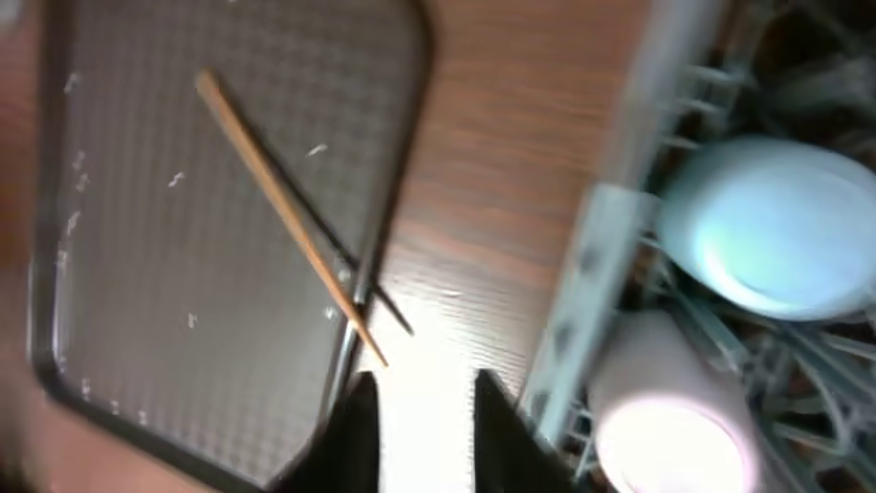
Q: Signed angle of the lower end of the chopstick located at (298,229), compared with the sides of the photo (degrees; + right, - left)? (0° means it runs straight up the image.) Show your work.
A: Ends: lower (385,367); upper (200,72)
Result: 32
